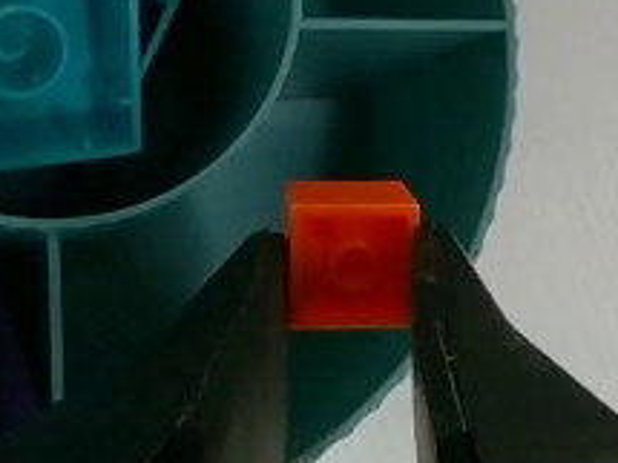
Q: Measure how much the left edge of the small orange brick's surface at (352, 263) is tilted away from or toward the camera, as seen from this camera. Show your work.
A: Normal (right, down, forward): [0.04, 0.19, -0.98]
Result: toward by 5°
